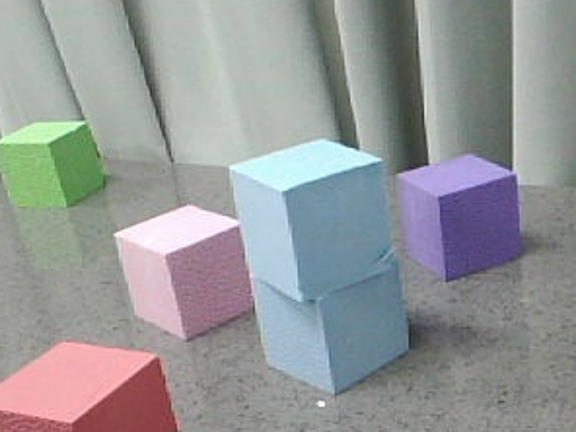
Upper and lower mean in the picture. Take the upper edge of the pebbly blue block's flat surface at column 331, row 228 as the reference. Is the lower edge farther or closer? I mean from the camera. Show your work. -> Normal (right, down, forward): x=0.50, y=0.23, z=-0.83
Result: farther
